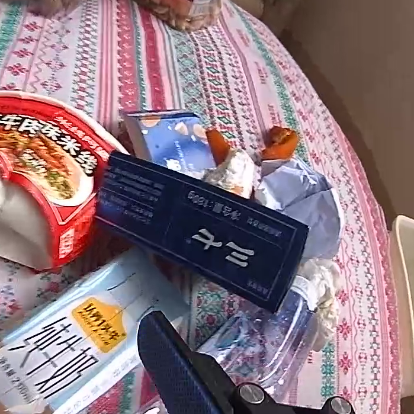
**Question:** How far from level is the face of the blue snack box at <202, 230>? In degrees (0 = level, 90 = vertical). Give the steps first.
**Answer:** Normal (right, down, forward): (-0.22, -0.10, -0.97)
Up: (0.49, -0.49, -0.72)
Result: 50 degrees.

